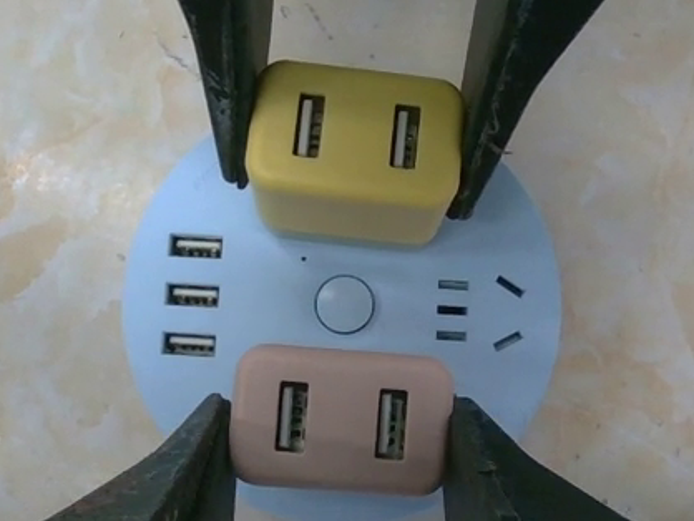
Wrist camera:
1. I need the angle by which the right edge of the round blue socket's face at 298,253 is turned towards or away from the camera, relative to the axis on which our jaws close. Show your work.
Normal (right, down, forward): [0.02, -0.14, -0.99]
Line between the fingertips: [1.00, 0.01, -0.02]
Result: 2 degrees away
